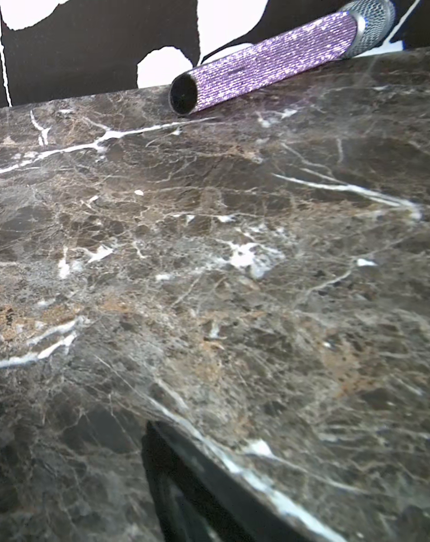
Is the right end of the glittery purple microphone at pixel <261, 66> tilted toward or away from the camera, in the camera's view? Away from the camera
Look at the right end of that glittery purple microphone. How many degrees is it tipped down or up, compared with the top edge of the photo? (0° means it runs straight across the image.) 21 degrees up
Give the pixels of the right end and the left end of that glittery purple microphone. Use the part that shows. <396, 13> and <169, 102>
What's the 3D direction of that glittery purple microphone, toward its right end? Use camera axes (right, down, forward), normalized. x=0.69, y=-0.37, z=0.62
